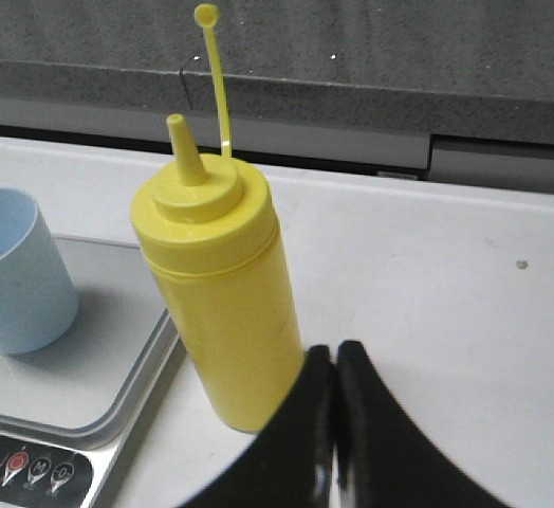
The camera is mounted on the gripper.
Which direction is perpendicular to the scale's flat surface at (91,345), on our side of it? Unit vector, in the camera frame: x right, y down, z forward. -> [-0.11, -0.71, -0.70]
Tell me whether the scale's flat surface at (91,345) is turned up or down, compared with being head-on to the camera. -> up
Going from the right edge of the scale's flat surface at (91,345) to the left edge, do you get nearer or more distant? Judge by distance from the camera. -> more distant
